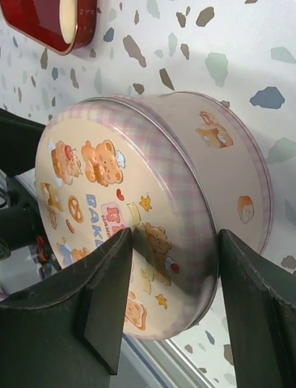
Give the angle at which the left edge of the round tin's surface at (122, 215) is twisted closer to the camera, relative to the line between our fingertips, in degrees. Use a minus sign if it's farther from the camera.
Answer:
-39
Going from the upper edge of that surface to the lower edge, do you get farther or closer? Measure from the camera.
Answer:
Farther
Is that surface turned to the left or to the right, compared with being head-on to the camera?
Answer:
Left
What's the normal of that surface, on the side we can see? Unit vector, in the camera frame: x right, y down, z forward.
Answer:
[-0.70, 0.29, -0.66]
